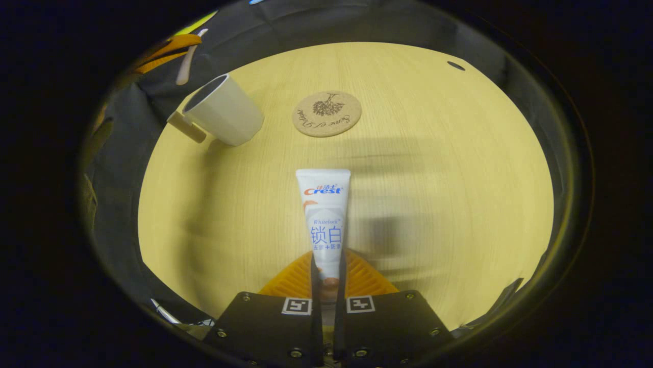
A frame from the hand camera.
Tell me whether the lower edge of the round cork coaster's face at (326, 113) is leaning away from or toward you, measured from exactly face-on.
Toward
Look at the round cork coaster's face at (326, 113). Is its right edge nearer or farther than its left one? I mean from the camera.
Nearer
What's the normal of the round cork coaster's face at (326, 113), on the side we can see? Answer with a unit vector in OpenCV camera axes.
[-0.18, -0.28, -0.94]
